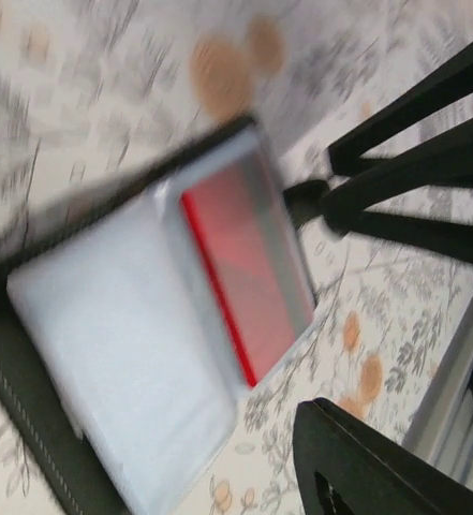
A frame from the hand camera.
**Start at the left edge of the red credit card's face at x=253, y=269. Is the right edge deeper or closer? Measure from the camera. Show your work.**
Normal (right, down, forward): (0.78, -0.03, -0.62)
Result: Deeper

